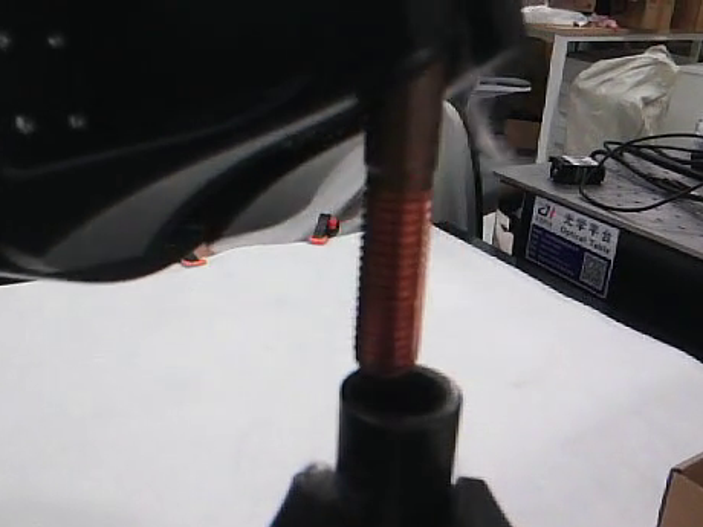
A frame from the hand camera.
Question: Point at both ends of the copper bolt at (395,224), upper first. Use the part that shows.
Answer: (407,62) and (384,375)

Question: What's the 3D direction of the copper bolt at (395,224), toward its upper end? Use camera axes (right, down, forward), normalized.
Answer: (0.05, -0.94, -0.35)

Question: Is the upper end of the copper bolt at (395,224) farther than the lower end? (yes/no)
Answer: no

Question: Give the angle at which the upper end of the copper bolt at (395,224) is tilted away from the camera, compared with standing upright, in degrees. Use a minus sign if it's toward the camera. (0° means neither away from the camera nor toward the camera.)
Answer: 1

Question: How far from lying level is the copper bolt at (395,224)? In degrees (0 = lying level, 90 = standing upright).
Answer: 87 deg

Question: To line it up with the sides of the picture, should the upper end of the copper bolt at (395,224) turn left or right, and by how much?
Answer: turn it 4 deg left

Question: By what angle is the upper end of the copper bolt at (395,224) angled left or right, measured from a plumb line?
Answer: 2 deg right

